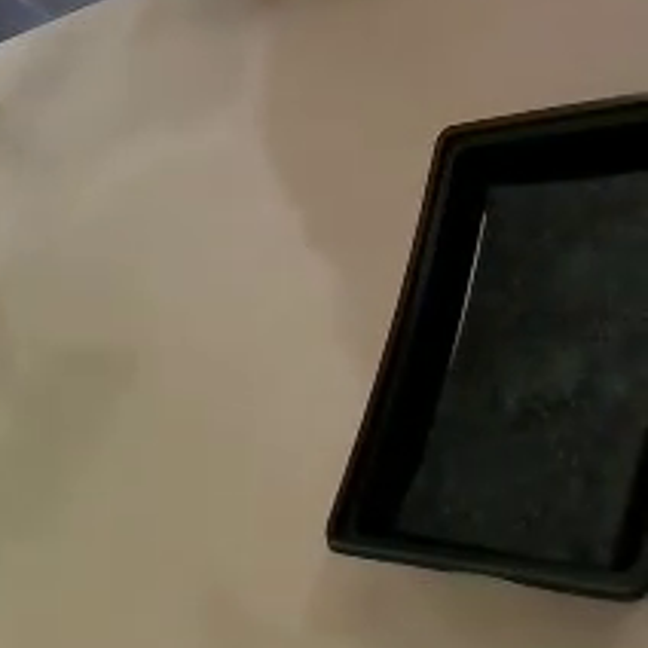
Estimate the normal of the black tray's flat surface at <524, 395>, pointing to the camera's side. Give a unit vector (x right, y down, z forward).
(-0.57, -0.52, -0.64)
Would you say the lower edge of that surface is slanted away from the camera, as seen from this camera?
nope
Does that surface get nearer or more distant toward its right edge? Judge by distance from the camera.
nearer
